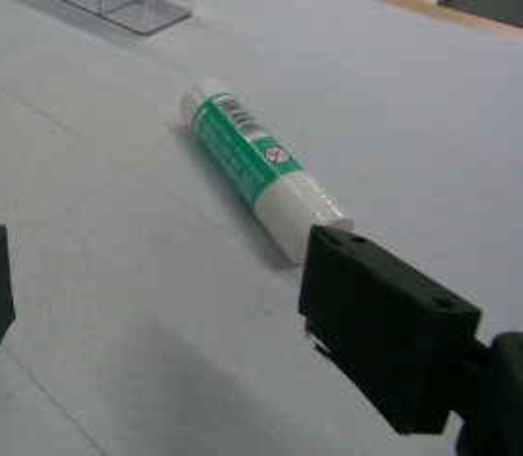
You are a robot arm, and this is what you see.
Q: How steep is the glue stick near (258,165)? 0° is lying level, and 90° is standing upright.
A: 0°
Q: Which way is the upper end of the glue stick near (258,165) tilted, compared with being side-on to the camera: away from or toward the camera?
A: away
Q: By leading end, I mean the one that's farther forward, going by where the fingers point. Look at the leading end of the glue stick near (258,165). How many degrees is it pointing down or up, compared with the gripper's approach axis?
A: up by 32°
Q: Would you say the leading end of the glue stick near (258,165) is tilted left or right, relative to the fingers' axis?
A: left
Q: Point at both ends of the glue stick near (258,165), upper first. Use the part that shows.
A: (191,88) and (328,245)
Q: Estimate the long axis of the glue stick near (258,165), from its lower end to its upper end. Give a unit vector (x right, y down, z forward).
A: (-0.53, -0.72, 0.45)
